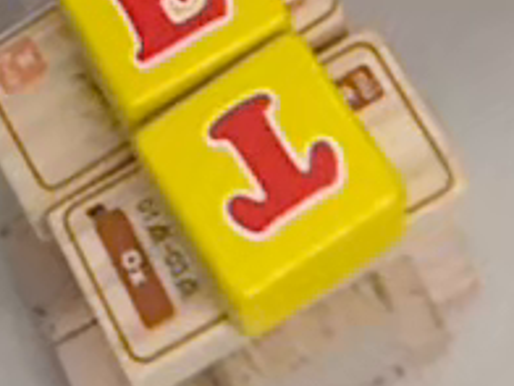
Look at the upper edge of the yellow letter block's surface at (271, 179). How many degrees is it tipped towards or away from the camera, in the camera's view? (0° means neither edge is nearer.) Away by 18°
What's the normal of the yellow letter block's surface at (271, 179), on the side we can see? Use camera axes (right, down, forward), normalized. x=-0.05, y=-0.31, z=-0.95
